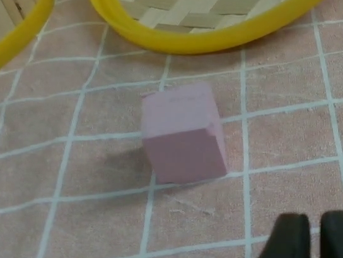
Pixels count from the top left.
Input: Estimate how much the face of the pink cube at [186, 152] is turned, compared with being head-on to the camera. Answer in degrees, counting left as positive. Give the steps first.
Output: Normal (right, down, forward): (-0.05, 0.69, -0.73)
Result: 2
